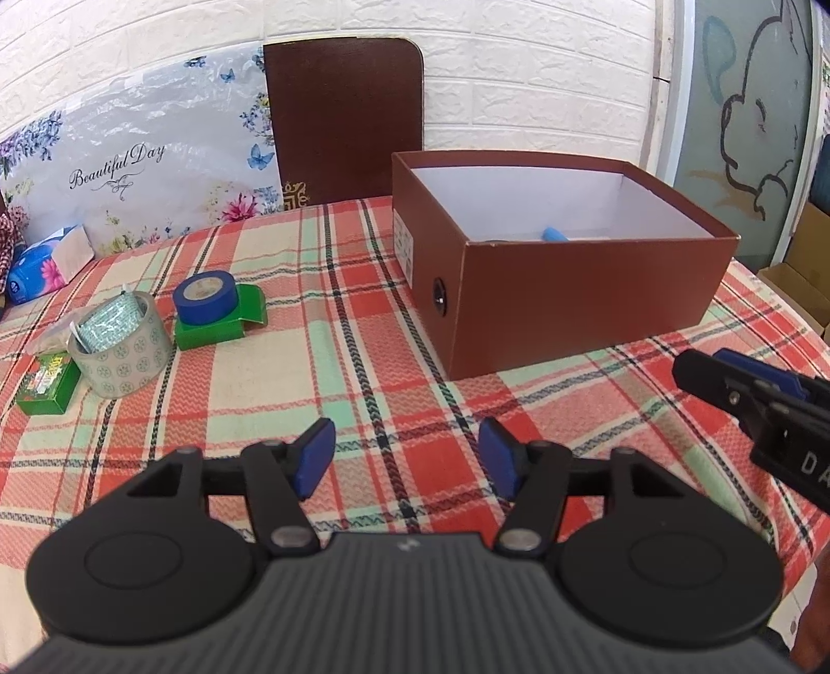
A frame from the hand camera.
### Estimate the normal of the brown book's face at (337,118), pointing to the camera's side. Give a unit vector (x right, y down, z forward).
(0.27, 0.58, -0.76)

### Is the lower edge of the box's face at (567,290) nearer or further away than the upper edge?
further away

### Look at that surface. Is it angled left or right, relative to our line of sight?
right

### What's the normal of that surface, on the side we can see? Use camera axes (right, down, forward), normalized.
(0.24, 0.69, -0.68)

